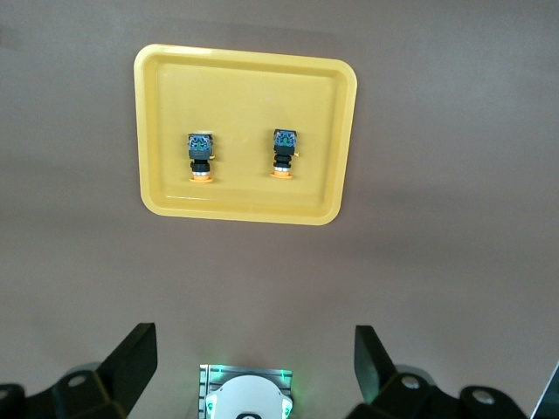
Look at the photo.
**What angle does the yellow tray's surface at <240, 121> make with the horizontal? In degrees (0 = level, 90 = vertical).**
0 deg

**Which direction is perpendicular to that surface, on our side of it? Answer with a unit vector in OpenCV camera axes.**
(0.02, 0.32, -0.95)

